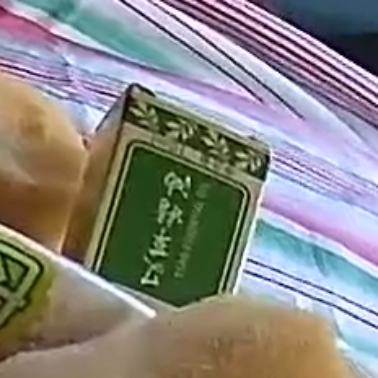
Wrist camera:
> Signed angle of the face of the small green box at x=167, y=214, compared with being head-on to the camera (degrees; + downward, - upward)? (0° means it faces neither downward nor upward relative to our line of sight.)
-2
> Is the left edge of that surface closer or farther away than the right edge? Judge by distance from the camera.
Closer.
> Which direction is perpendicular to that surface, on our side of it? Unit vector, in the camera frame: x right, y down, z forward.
x=0.25, y=-0.06, z=-0.97
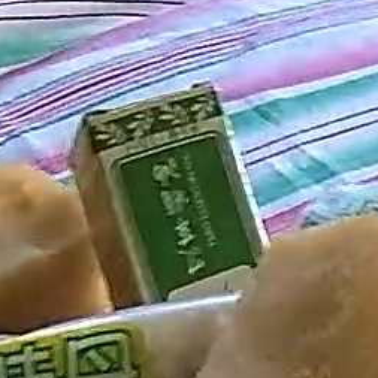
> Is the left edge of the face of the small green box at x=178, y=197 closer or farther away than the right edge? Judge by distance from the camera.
Closer.
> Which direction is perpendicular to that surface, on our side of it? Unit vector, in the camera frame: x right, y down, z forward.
x=0.20, y=-0.32, z=-0.93
